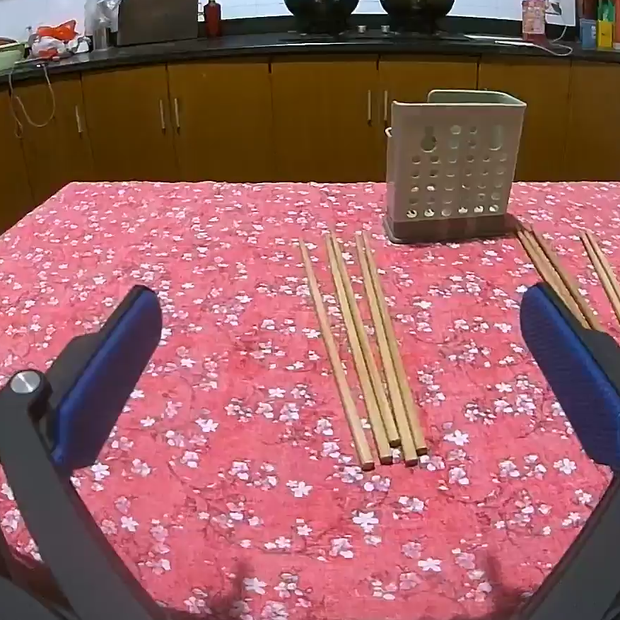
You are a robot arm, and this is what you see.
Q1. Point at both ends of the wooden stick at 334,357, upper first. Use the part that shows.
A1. 301,242 and 369,470

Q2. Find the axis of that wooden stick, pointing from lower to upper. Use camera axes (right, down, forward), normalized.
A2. x=-0.15, y=-0.62, z=0.77

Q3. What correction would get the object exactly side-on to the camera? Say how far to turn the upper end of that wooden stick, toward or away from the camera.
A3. Turn it toward the camera by 48 degrees.

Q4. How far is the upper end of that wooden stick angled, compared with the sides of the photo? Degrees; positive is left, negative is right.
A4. 17

